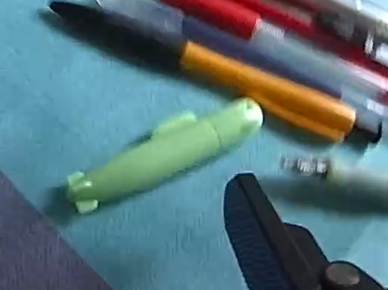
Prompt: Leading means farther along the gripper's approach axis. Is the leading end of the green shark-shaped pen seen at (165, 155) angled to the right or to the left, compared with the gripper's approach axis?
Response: To the right

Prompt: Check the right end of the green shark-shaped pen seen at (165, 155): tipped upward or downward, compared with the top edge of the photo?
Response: Upward

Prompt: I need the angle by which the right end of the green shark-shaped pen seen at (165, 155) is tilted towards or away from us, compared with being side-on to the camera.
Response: 13° away from us

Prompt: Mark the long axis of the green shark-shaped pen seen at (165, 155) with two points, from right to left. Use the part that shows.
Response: (260, 107) and (69, 200)

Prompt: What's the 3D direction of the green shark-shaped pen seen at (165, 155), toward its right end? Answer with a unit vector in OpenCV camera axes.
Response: [0.86, -0.43, 0.28]

